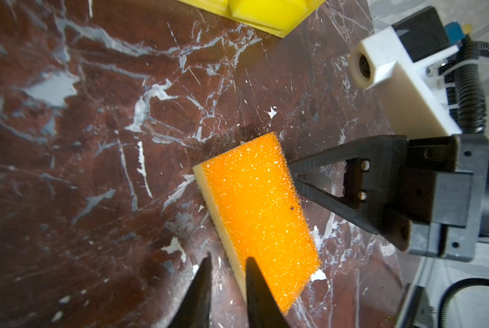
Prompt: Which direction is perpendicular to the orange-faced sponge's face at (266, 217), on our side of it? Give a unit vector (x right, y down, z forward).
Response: [0.52, -0.17, -0.84]

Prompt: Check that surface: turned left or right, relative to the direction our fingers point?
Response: Right

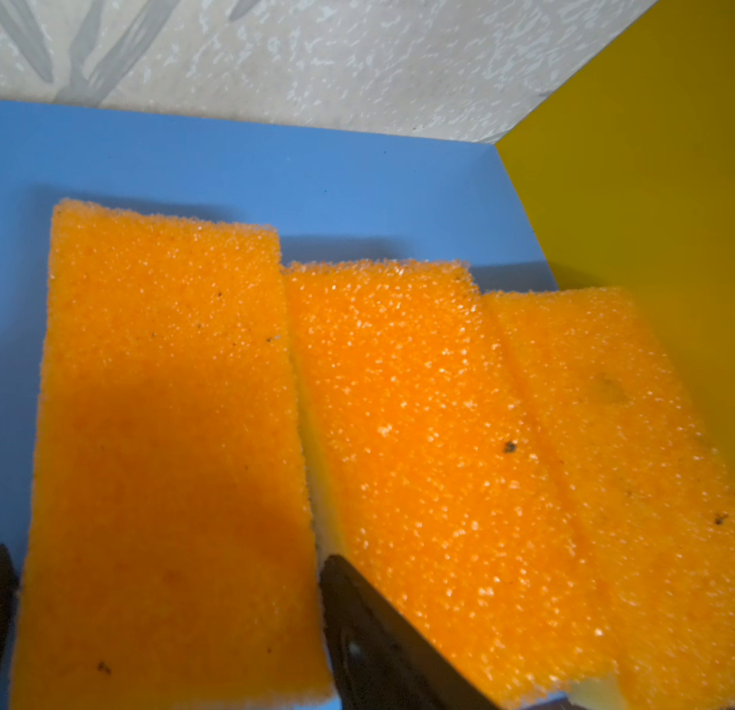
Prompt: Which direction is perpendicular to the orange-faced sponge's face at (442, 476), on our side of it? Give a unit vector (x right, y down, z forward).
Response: [0.58, -0.33, -0.75]

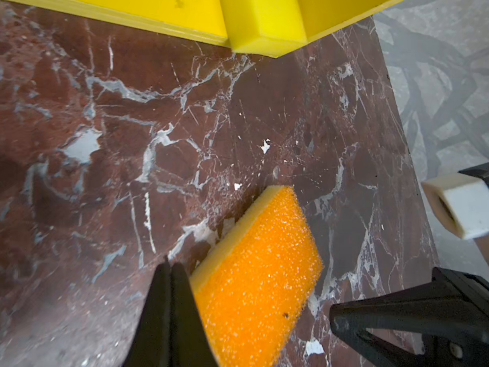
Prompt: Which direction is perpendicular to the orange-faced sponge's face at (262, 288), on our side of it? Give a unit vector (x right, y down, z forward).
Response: [0.75, -0.08, -0.66]

